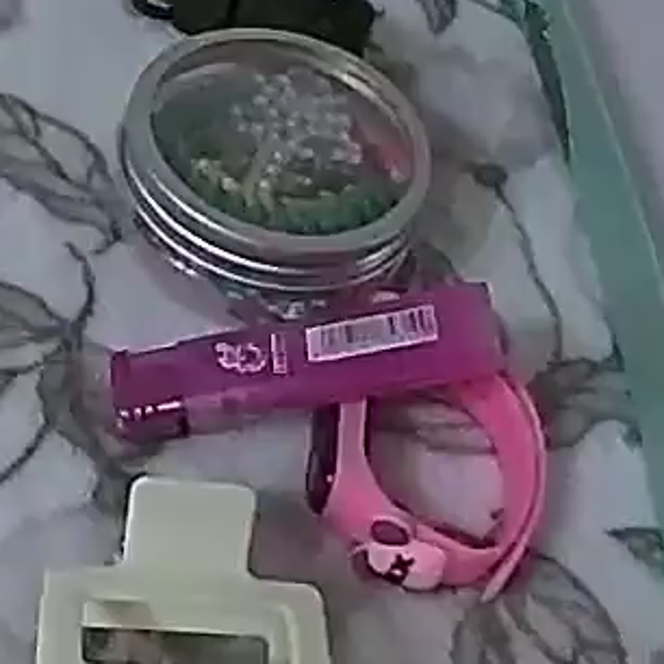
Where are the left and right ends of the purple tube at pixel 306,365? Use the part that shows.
110,404 and 502,325

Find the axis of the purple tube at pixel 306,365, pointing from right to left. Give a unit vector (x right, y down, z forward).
[-0.98, 0.20, 0.04]

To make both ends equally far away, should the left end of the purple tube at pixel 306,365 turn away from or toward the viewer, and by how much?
Turn it toward the viewer by 4 degrees.

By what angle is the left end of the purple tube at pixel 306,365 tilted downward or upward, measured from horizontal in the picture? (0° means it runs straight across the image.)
Down by 11 degrees.

